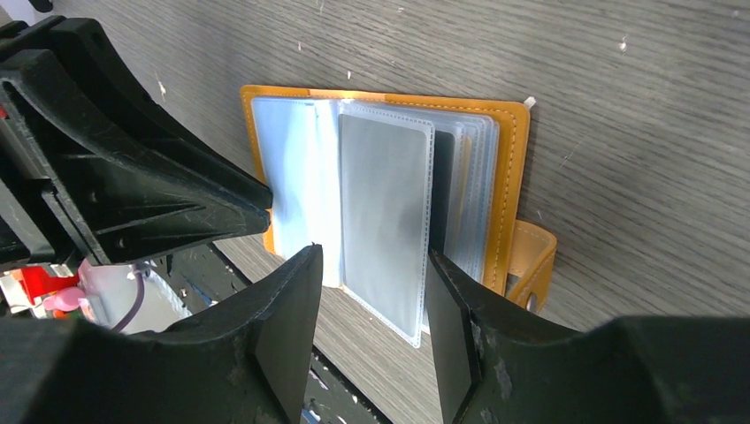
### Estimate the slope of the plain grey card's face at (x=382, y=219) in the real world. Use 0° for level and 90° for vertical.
5 deg

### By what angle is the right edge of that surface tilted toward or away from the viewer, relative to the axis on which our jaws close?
toward by 44 deg

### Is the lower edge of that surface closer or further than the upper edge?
further

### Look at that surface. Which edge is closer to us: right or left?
right

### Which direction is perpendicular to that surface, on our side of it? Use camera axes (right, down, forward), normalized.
(-0.70, 0.27, -0.67)

